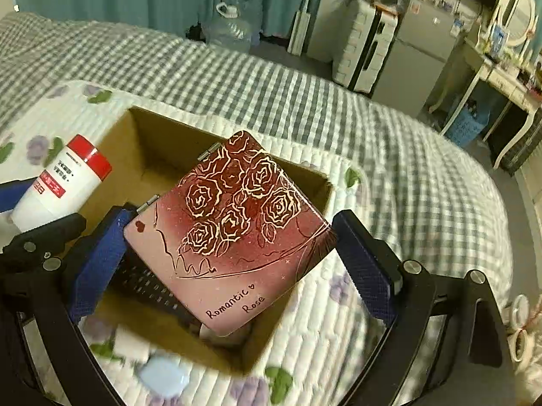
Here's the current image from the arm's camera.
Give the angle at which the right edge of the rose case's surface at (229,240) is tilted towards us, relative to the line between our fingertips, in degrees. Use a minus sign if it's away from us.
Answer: 1
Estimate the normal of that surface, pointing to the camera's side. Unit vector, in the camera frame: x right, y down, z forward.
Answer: (0.13, 0.00, -0.99)
